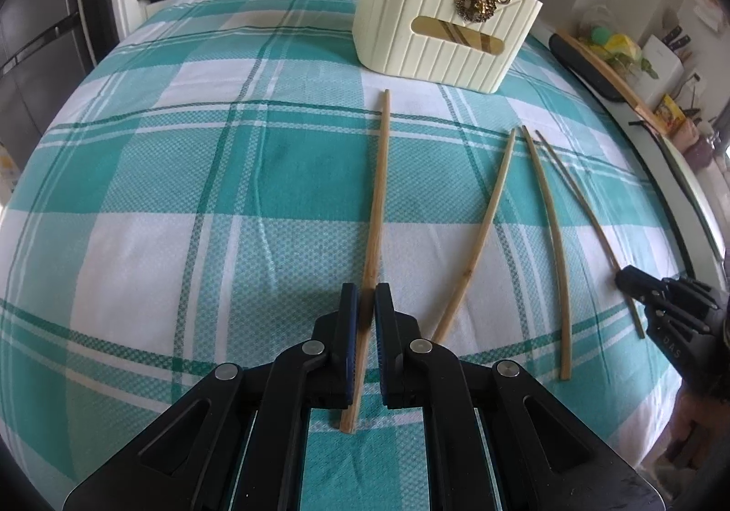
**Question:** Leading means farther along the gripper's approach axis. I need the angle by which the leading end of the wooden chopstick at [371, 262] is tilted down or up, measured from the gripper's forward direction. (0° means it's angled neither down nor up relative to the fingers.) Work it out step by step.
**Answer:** Ends: upper [388, 89]; lower [352, 433]
Axis, lower to upper (right, down, forward): x=0.11, y=-0.90, z=0.43
Fingers: x=-0.02, y=-0.38, z=0.92
Result: Up by 42°.

